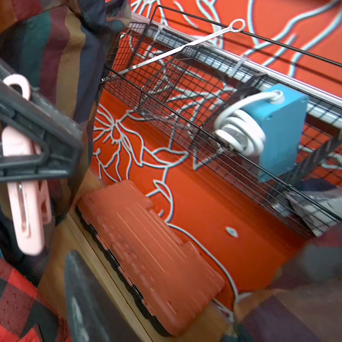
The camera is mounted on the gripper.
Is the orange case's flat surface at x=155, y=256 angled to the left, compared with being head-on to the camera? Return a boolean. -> False
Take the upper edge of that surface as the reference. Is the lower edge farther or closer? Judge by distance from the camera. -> Closer
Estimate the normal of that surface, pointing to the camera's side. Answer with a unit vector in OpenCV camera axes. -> (0.55, -0.71, -0.45)
